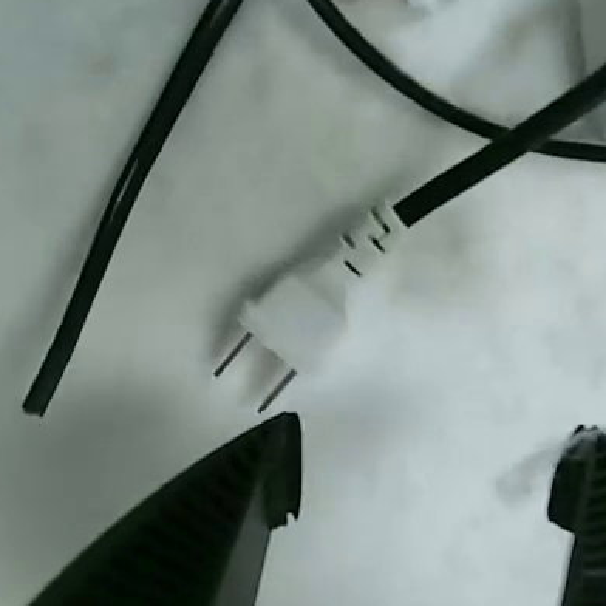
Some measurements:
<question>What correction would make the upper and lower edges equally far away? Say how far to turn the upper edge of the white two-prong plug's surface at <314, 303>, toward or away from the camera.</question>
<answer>Turn it 11 degrees away from the camera</answer>
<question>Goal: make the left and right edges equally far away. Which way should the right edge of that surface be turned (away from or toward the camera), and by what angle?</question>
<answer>Turn it 5 degrees away from the camera</answer>
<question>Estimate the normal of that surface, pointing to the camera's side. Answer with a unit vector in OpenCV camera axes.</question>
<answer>x=-0.11, y=0.20, z=-0.97</answer>
